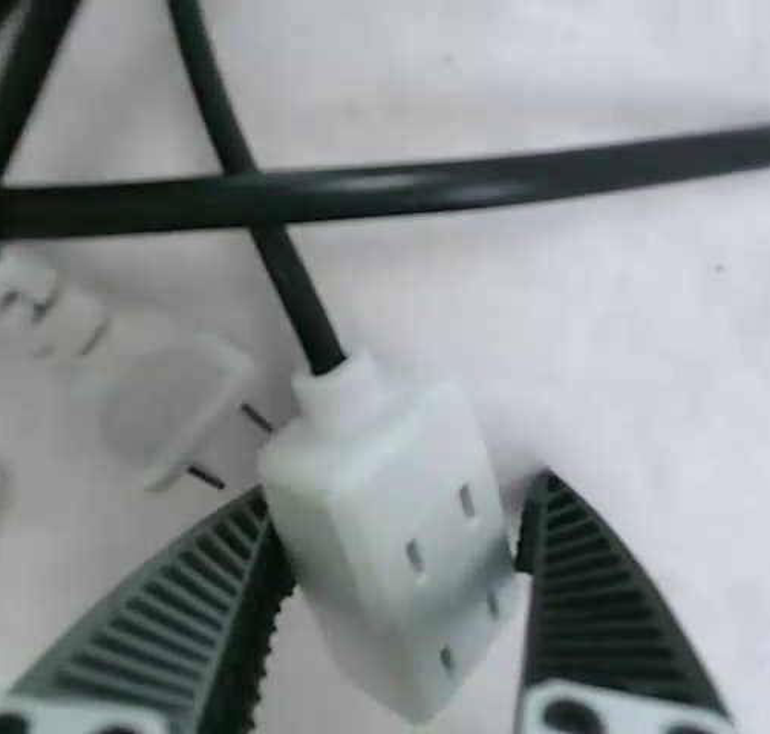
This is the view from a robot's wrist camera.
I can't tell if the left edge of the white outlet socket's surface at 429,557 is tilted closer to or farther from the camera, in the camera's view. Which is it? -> closer
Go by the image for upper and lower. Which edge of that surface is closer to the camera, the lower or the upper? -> upper
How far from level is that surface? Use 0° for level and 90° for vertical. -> 45 deg
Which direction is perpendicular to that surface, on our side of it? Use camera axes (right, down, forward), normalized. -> (0.63, 0.13, -0.76)
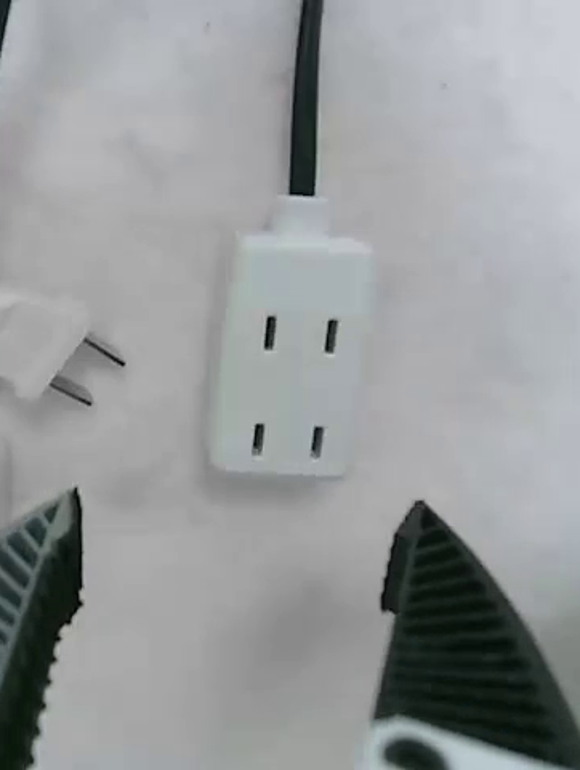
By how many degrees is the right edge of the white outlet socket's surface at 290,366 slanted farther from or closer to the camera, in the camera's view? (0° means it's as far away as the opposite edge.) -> 9 deg farther
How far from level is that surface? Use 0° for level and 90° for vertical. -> 2 deg
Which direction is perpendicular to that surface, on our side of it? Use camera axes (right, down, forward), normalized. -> (0.15, 0.27, -0.95)
